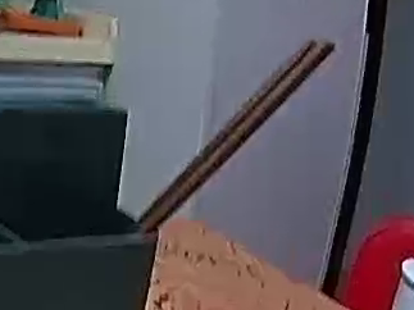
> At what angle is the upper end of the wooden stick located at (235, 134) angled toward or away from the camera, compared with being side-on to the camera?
4 deg away from the camera.
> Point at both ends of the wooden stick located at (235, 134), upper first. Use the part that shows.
(327, 39) and (141, 229)
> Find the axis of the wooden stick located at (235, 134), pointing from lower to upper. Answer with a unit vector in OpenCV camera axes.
x=0.71, y=-0.70, z=0.03
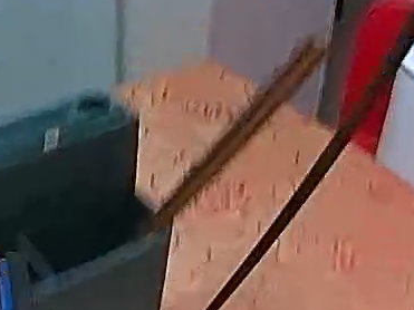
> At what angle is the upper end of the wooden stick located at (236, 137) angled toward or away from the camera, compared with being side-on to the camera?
15 deg toward the camera.
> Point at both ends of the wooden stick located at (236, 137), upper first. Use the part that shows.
(320, 40) and (147, 230)
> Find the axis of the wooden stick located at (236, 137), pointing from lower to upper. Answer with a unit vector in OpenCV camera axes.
x=0.66, y=-0.70, z=-0.29
